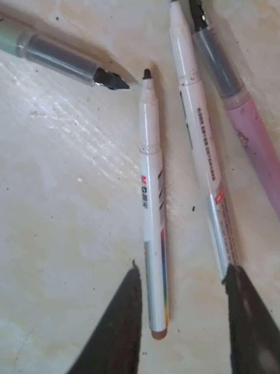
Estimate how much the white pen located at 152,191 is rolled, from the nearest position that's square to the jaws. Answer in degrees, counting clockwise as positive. -1
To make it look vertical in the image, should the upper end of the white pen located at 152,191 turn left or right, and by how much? turn it 3 deg right
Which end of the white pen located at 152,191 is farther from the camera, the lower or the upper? lower
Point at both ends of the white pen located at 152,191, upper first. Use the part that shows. 145,69 and 159,339
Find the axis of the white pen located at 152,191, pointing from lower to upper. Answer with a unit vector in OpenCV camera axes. (-0.07, -0.87, -0.48)
